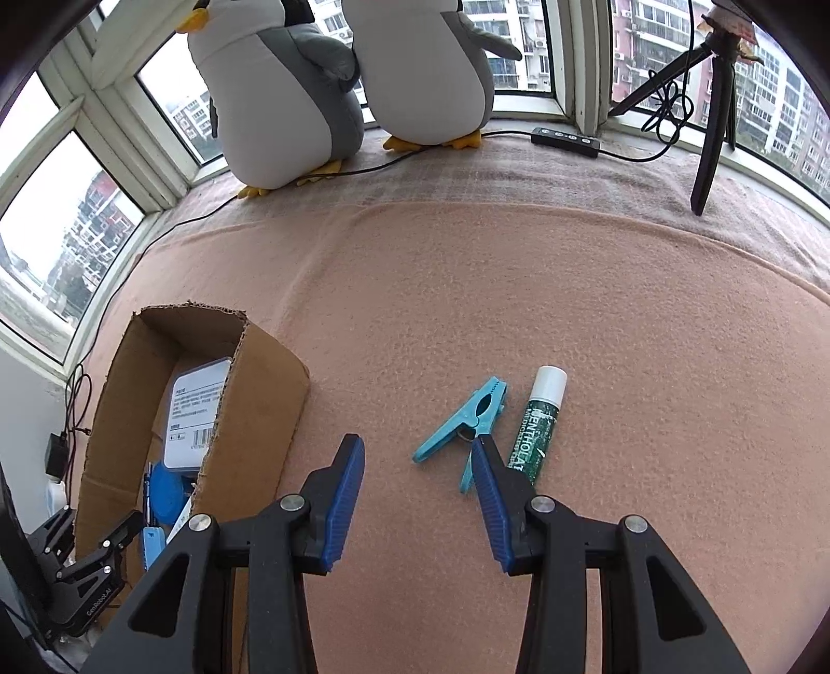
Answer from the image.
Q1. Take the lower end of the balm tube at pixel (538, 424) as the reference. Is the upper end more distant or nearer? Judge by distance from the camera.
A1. more distant

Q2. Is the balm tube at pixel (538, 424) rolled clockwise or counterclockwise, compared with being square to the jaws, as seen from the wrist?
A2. clockwise

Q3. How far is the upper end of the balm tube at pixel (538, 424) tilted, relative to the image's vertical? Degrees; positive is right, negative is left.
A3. 17

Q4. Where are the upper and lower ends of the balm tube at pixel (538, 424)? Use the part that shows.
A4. (554, 366) and (520, 481)

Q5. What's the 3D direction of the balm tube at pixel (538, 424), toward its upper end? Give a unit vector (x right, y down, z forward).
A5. (0.38, -0.84, 0.38)

